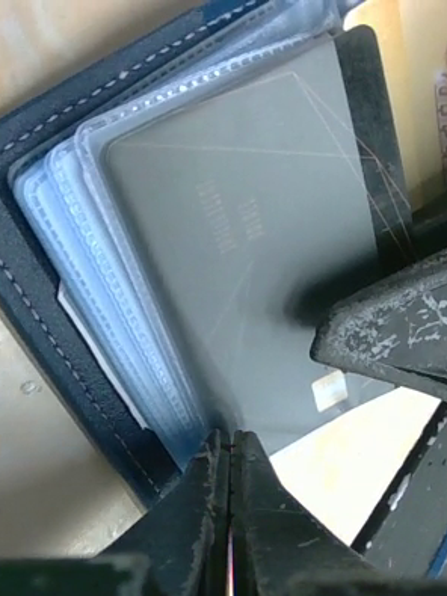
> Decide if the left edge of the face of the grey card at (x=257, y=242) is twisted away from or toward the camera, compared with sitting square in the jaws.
toward
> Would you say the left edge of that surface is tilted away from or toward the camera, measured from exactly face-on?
toward
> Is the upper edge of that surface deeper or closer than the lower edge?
closer
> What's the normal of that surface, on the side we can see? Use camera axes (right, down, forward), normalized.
[0.44, 0.37, -0.82]
